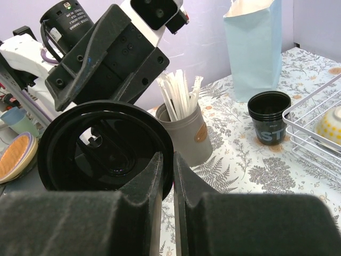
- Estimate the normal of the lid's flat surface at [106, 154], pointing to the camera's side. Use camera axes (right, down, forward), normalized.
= [0.03, 0.26, -0.97]
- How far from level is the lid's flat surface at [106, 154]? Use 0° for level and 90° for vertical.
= 68 degrees
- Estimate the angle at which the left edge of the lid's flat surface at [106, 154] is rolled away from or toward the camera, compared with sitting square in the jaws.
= toward by 2 degrees
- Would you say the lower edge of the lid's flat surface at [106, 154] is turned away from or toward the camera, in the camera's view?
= away
